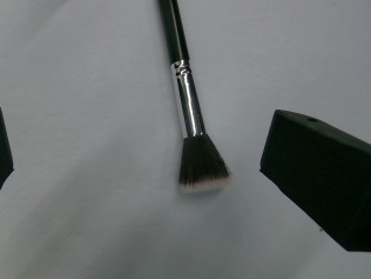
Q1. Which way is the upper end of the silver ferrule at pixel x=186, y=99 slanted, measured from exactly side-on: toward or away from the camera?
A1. away

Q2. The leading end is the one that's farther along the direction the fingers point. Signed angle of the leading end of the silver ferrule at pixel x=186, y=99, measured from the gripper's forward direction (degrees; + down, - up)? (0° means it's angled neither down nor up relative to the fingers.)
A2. -60

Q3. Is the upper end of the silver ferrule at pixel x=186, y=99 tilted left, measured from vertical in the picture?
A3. yes

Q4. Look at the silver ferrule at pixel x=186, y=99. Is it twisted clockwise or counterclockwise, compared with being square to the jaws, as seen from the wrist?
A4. counterclockwise

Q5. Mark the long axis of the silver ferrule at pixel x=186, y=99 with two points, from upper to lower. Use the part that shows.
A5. x=178, y=61 and x=194, y=136

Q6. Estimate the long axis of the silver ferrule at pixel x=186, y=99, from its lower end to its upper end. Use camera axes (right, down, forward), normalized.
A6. (-0.20, -0.96, 0.18)

